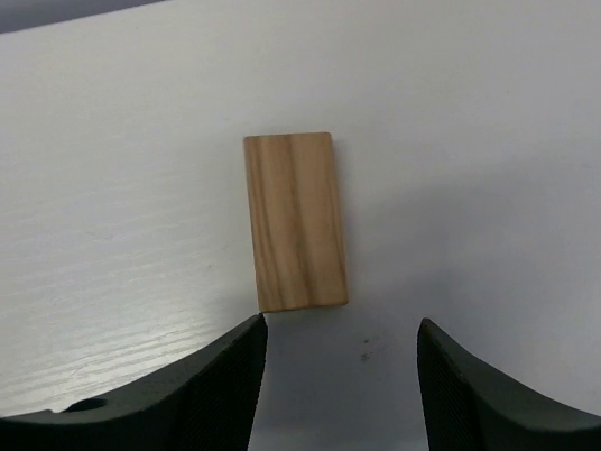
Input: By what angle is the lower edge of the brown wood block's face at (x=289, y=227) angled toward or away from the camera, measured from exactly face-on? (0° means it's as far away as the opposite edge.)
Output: 7 degrees toward
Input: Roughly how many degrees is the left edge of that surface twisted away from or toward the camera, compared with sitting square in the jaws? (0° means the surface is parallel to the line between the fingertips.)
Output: 8 degrees toward
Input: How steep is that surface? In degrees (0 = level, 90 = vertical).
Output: 4 degrees
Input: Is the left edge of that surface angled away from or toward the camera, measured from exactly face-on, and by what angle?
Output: 1 degree away
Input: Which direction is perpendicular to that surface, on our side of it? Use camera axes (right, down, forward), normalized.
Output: [0.00, -0.12, -0.99]
